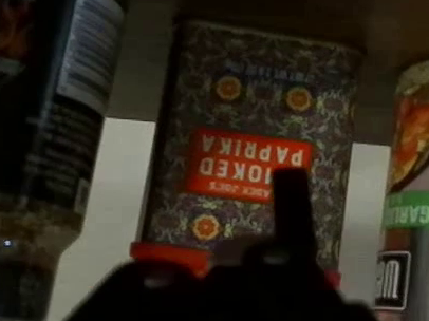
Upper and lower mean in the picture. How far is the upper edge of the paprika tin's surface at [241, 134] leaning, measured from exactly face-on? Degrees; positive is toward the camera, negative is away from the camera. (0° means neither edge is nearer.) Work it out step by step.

Normal (right, down, forward): x=0.02, y=-0.22, z=-0.98
Result: -14

